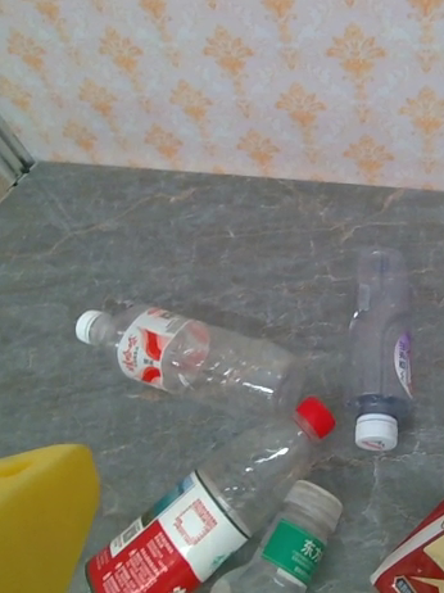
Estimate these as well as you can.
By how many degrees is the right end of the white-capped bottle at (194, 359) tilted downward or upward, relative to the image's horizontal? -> 19° down
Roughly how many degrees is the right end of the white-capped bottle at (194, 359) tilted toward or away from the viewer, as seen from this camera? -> 32° toward
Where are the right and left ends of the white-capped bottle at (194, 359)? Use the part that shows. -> (300, 395) and (78, 319)
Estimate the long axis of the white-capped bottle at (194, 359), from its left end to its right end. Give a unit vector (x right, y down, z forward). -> (0.83, 0.25, -0.50)
